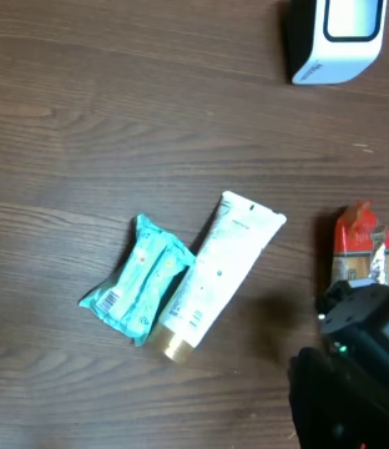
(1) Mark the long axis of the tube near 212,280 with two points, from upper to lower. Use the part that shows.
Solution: 258,203 and 166,355
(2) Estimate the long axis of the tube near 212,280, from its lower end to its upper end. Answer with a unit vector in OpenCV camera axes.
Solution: (0.48, -0.78, 0.40)
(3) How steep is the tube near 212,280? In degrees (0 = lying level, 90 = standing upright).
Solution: 4°
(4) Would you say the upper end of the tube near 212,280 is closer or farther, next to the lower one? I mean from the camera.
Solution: farther
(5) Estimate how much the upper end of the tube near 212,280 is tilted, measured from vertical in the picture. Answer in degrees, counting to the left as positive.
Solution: -31
